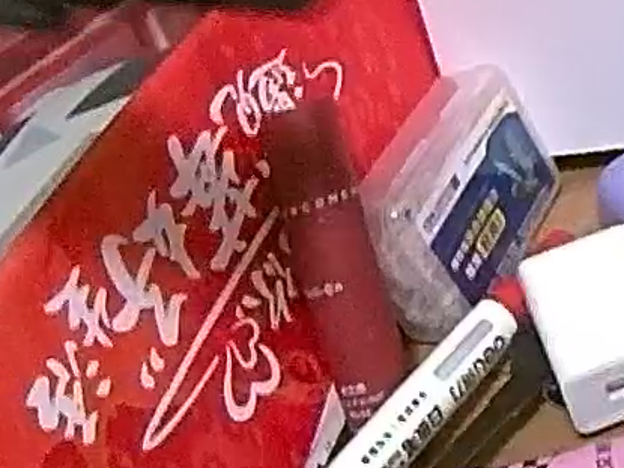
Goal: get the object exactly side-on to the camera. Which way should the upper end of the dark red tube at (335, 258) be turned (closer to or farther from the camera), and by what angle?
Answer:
Turn it farther from the camera by 2 degrees.
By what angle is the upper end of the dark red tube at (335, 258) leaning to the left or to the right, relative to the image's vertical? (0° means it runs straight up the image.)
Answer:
Left by 14 degrees.
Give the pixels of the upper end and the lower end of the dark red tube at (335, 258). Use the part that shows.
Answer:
(300, 94) and (379, 419)
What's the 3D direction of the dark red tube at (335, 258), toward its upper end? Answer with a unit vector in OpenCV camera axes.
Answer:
(-0.25, -0.97, -0.01)
